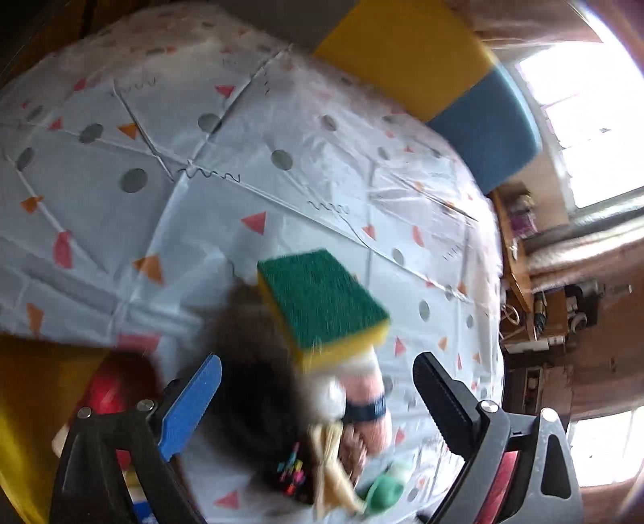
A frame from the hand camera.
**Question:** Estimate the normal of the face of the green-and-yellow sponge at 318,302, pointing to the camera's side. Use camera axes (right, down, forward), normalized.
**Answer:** [0.10, -0.79, -0.60]

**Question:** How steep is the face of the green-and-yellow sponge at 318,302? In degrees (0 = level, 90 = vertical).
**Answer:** 42 degrees.

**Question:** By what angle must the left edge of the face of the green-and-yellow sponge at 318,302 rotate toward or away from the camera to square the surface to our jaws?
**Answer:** Turn it away from the camera by 4 degrees.

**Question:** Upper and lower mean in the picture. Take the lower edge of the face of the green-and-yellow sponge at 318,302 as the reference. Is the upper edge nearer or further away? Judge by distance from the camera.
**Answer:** Further away.

